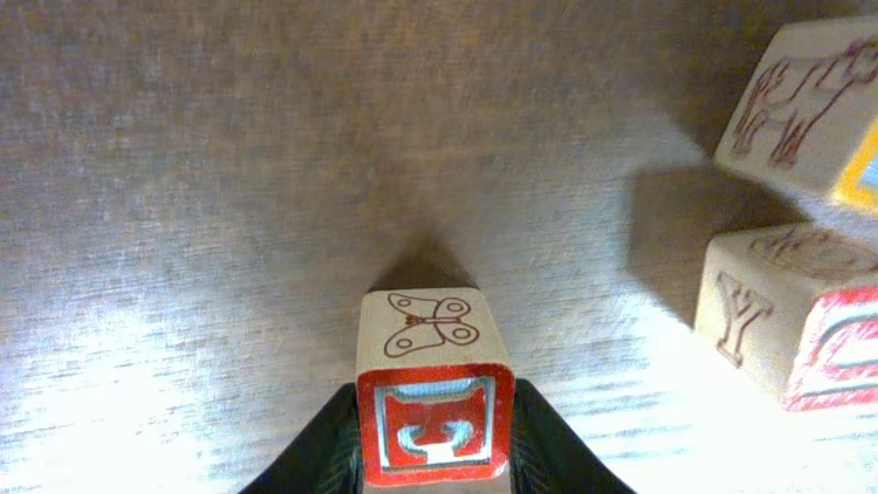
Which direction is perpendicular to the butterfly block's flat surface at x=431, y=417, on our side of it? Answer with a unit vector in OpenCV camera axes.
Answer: (0.07, 0.33, -0.94)
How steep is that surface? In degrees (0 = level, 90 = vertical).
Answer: 3°
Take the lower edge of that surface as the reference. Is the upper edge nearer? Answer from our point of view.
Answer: yes
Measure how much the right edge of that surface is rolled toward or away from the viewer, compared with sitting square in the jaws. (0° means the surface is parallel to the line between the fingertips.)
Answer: 5° away from the viewer
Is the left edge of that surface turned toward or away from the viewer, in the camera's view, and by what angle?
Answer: 5° toward the viewer
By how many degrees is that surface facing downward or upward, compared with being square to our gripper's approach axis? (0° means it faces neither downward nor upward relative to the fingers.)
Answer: 6° upward
